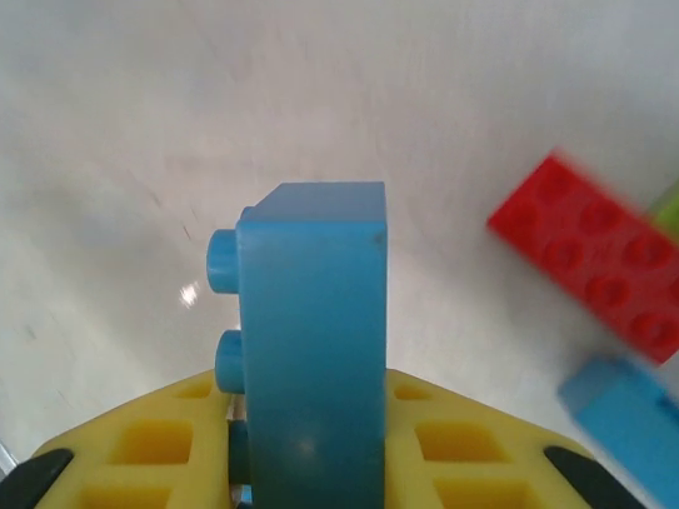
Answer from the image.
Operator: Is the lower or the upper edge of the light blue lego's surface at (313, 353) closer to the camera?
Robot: Upper.
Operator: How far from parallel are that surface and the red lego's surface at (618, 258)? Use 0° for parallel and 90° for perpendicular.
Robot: 20 deg.
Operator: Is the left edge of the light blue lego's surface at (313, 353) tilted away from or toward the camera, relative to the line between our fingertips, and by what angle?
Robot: Away by 7 deg.
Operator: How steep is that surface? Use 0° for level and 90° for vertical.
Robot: 19 deg.
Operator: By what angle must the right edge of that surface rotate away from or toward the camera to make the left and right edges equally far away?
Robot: Turn it away from the camera by 6 deg.
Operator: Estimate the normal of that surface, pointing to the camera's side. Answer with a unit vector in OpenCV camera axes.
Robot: [-0.05, 0.25, -0.97]
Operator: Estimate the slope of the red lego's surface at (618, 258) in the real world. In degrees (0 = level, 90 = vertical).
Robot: 2 deg.
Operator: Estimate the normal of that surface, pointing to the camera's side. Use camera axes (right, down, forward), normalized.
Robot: [-0.29, 0.00, -0.96]
